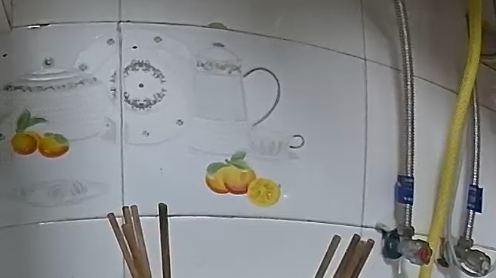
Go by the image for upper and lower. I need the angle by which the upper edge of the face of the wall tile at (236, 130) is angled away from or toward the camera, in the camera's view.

away by 6°

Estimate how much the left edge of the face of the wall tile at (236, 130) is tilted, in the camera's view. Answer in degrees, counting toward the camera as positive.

21

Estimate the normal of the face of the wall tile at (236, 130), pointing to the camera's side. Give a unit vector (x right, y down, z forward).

[0.37, -0.08, -0.92]

